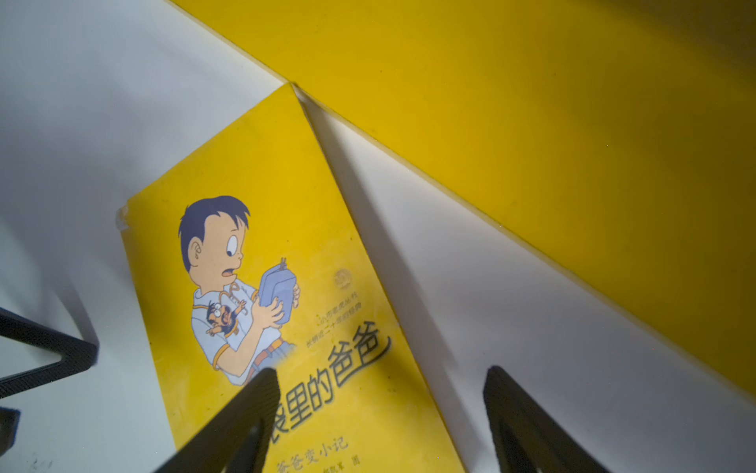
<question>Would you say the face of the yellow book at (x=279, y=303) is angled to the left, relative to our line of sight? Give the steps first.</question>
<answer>Normal (right, down, forward): [-0.24, -0.08, -0.97]
Result: yep</answer>
